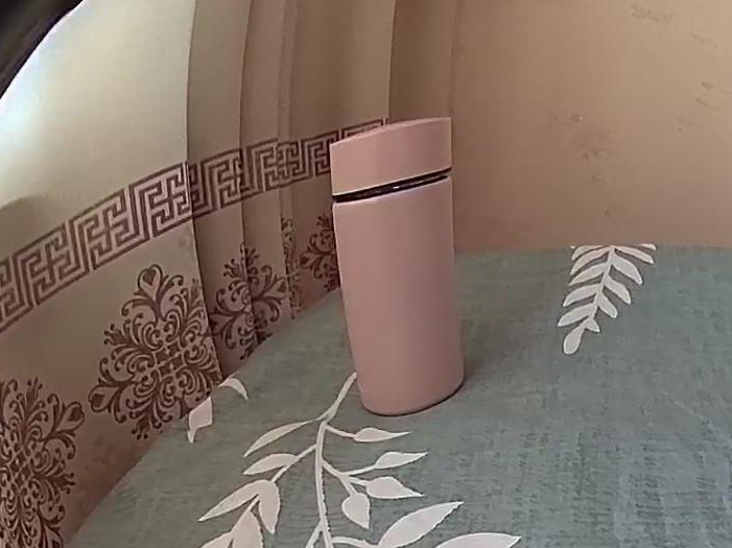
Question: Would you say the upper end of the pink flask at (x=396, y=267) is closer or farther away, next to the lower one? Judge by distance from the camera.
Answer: Closer.

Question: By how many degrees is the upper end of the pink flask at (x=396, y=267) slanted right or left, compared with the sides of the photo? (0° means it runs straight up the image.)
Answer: 6° left.

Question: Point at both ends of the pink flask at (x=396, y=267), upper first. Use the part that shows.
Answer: (x=388, y=124) and (x=418, y=410)

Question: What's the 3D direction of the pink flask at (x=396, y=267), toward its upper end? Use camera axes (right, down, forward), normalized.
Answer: x=-0.21, y=-0.95, z=-0.25

